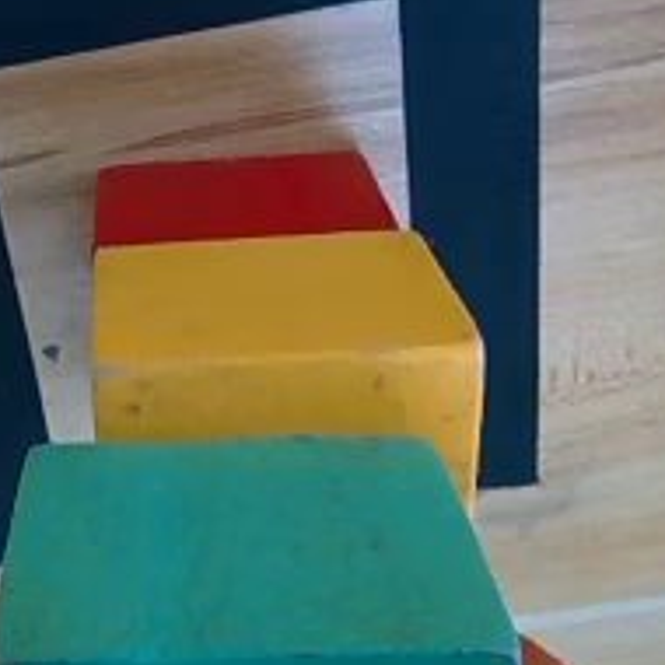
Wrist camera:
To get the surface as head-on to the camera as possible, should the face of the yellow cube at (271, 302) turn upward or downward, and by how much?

Turn it 67° downward.

